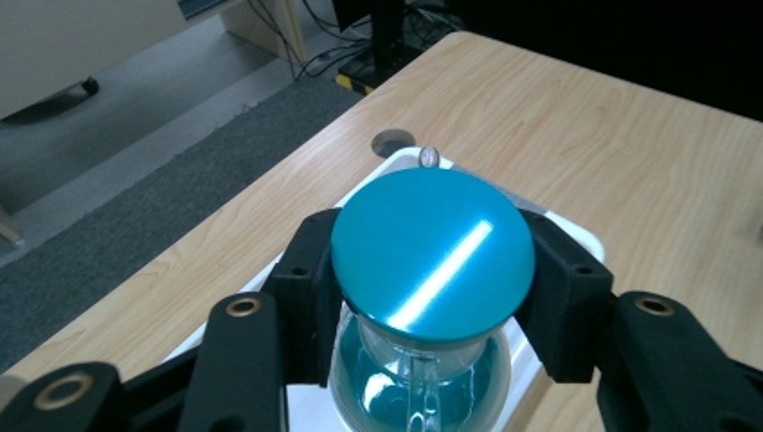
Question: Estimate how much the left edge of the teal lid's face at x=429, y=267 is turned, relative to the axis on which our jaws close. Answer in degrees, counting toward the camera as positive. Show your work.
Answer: Normal (right, down, forward): (0.01, -0.60, -0.80)
Line between the fingertips: (1.00, 0.00, 0.00)
Result: 1

